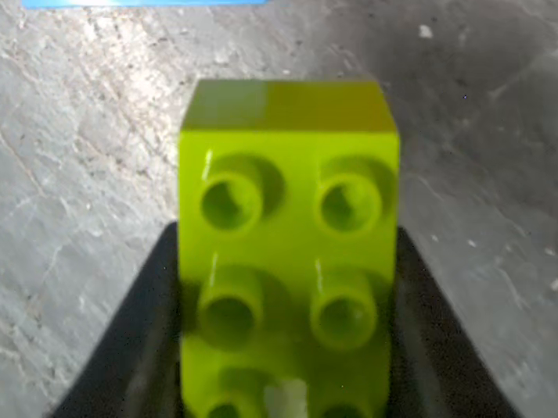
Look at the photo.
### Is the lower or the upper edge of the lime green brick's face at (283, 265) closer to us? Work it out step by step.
Normal (right, down, forward): x=0.00, y=0.42, z=-0.91
Result: upper

